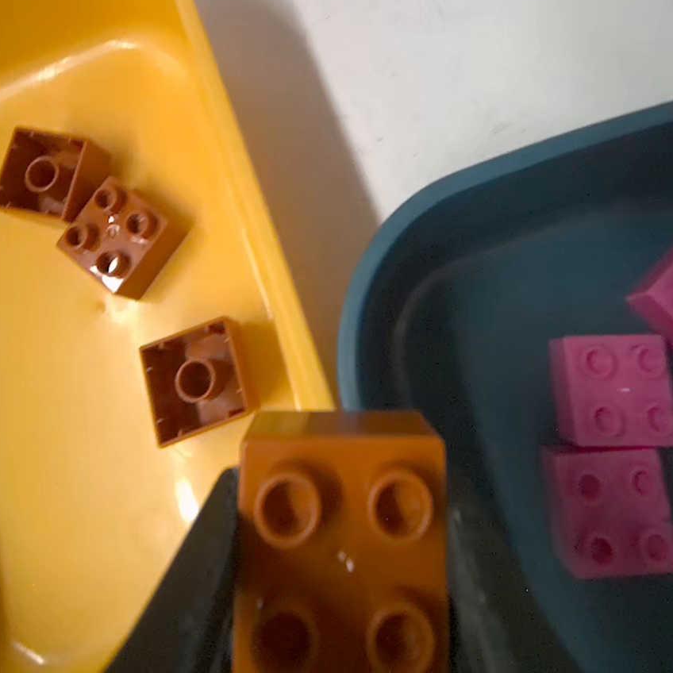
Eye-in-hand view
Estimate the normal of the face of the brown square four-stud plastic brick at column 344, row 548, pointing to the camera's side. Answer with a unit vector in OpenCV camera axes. x=0.02, y=0.06, z=-1.00
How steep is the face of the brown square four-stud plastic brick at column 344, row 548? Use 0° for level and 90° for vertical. 9°
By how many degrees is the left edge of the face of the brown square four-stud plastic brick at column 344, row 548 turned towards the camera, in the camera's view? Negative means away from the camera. 2
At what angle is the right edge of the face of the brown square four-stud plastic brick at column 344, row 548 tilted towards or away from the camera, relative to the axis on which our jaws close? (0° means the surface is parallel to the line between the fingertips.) away from the camera by 1°
